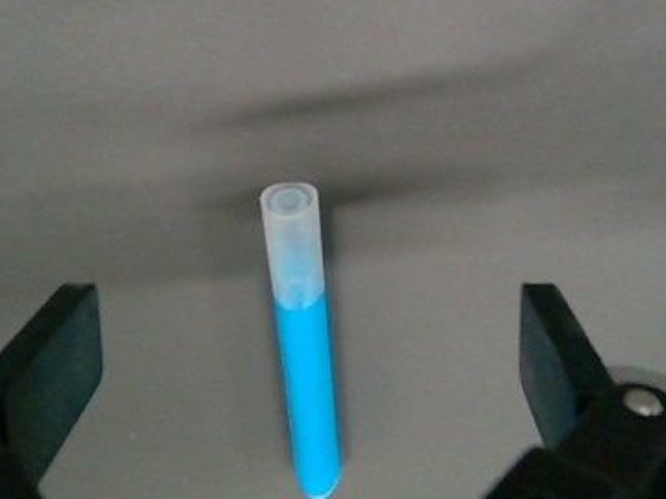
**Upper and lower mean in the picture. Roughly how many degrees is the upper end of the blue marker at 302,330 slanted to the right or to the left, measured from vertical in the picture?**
6 degrees left

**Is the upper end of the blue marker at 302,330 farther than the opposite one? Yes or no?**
No

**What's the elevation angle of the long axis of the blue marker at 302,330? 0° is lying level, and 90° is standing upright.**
0 degrees

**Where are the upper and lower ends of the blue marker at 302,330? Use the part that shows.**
286,183 and 322,498

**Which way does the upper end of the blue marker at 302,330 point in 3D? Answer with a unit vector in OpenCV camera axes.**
(-0.06, -0.72, -0.69)

